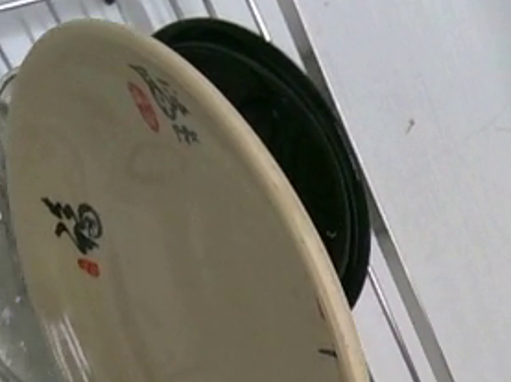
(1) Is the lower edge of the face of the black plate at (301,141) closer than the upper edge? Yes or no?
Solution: no
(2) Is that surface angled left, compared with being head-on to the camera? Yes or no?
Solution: yes
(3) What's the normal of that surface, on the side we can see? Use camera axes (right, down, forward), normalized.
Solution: x=-0.63, y=0.25, z=-0.74
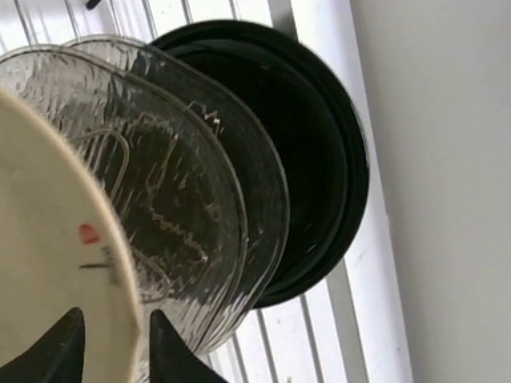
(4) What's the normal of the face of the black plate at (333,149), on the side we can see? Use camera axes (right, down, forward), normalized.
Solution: x=-0.21, y=0.17, z=-0.96
